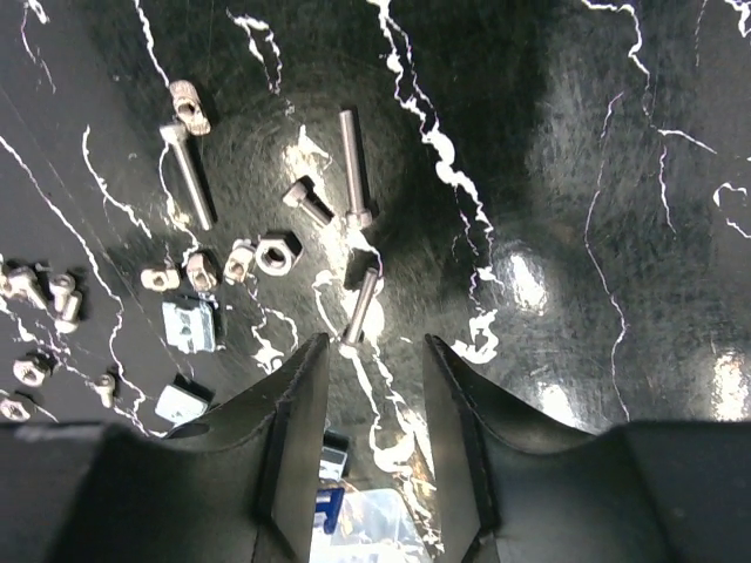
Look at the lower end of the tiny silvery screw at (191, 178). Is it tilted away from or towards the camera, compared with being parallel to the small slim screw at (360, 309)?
towards
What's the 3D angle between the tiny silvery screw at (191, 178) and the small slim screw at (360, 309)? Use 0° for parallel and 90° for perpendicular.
26 degrees
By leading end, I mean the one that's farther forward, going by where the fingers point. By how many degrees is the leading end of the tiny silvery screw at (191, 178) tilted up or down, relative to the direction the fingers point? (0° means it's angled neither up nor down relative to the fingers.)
70 degrees up
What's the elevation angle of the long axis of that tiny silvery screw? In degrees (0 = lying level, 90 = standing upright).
2 degrees
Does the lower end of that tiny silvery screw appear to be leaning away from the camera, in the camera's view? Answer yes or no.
yes
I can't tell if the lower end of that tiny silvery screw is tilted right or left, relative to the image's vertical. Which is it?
right
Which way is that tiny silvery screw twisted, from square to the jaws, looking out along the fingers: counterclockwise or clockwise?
counterclockwise
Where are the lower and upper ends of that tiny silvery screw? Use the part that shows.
(209, 229) and (171, 123)
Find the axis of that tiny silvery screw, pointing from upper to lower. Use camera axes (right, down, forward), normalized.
x=0.16, y=0.86, z=0.48
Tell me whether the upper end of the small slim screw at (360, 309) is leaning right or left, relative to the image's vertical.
right
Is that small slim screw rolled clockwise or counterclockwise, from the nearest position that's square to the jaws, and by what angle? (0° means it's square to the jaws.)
18 degrees clockwise
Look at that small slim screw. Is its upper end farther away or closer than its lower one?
closer
